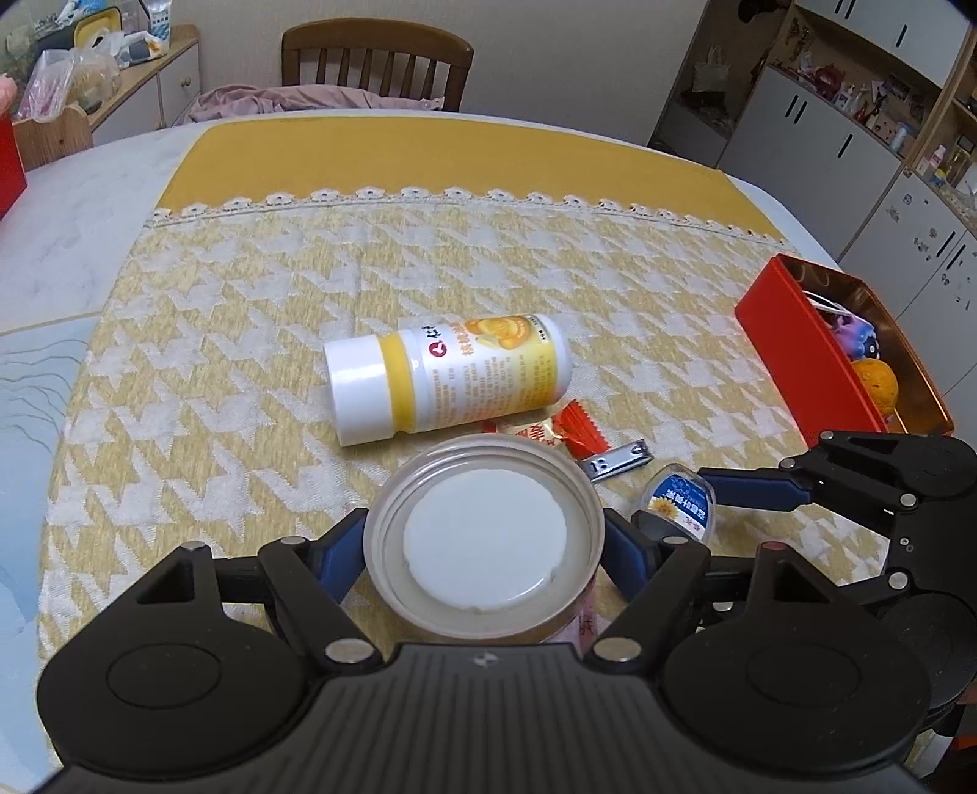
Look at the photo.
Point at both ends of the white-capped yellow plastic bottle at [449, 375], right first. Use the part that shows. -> [570, 354] and [329, 398]
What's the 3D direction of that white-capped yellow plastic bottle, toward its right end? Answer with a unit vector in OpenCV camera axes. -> x=0.92, y=-0.18, z=0.36
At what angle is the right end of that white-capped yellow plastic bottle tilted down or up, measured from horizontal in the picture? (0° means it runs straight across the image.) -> up by 10 deg
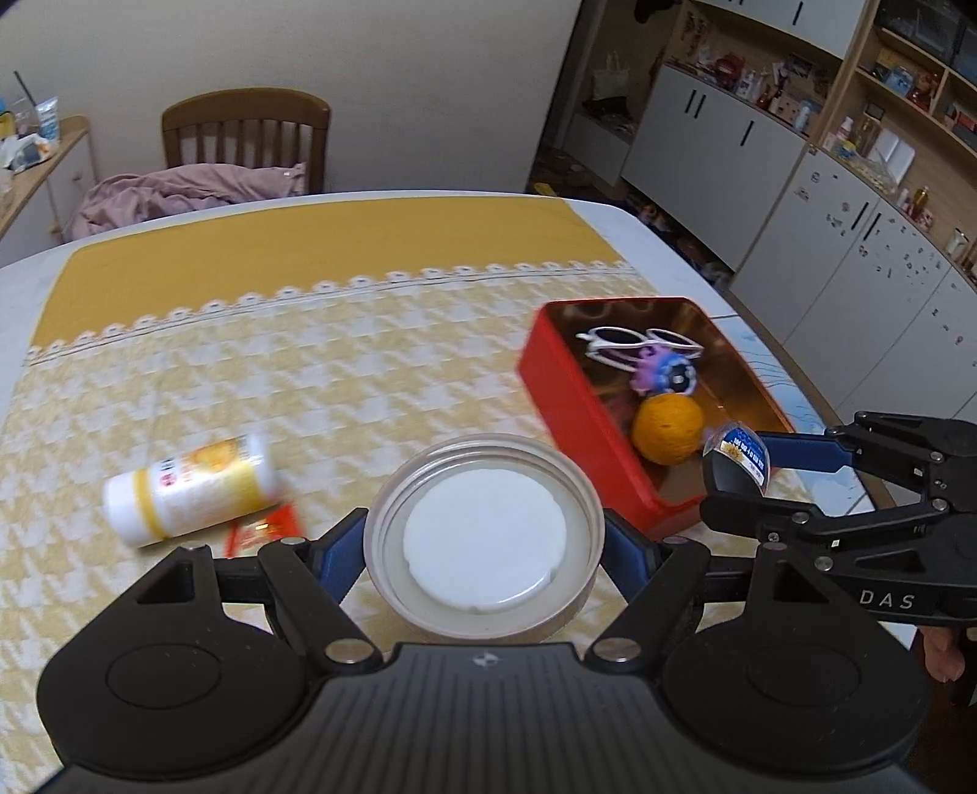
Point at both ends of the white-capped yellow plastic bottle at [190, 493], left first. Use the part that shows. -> [107, 521] and [275, 466]
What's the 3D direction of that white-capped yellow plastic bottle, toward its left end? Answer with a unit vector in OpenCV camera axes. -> x=-0.85, y=0.27, z=-0.46
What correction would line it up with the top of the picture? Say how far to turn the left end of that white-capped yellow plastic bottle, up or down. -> turn it up by 18 deg
